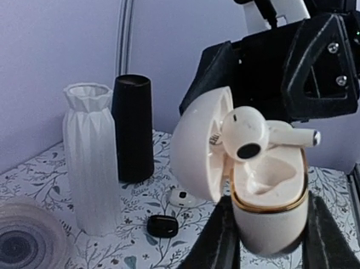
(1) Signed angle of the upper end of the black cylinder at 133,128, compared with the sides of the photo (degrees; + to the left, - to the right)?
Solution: 2
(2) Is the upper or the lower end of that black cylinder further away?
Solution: Lower
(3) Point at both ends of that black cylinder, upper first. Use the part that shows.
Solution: 133,74 and 137,182
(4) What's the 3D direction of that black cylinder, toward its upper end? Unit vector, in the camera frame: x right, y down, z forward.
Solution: [0.02, -0.92, -0.39]
